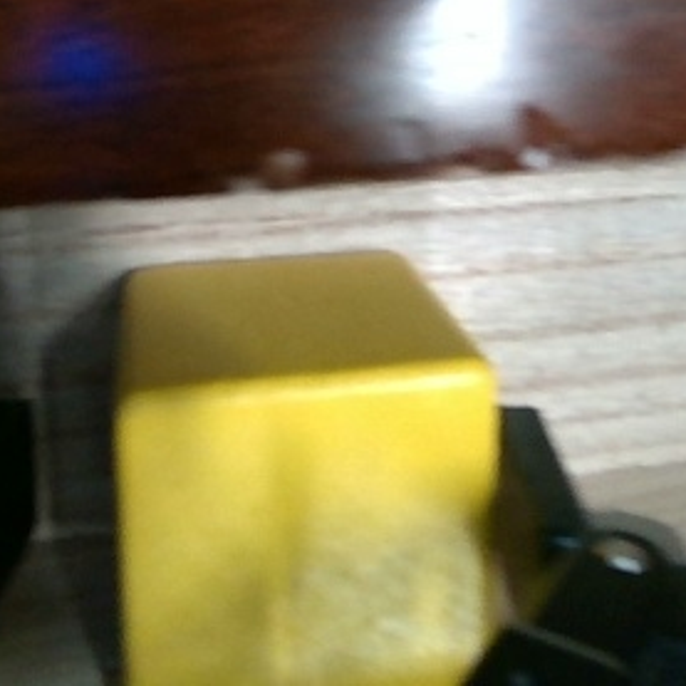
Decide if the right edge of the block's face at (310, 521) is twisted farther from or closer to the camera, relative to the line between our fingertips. farther
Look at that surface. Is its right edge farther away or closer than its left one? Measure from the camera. farther away
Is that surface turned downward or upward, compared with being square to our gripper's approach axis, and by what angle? 1 degree down
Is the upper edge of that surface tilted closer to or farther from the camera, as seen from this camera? closer
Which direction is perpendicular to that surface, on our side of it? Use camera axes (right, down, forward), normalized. (0.19, 0.36, -0.91)
